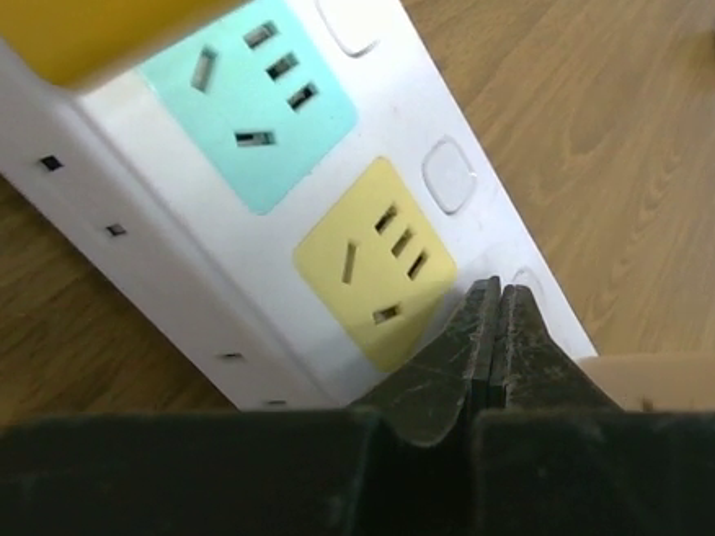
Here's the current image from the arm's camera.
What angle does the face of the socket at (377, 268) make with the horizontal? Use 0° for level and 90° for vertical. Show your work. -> Normal (right, down, forward): (0.69, -0.09, -0.72)
Up: (0.67, -0.03, -0.74)
Result: 4 degrees
